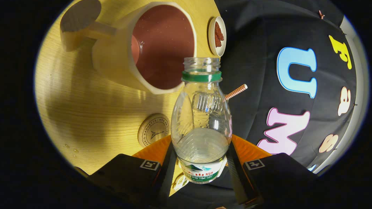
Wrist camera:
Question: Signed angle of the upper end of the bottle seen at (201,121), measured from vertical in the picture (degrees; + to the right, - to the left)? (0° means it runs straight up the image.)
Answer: 1

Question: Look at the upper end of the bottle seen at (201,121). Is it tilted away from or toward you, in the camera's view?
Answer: toward me

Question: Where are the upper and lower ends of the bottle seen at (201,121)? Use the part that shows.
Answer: (202,57) and (201,183)

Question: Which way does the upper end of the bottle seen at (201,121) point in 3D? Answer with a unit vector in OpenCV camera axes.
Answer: x=0.00, y=-0.98, z=-0.18

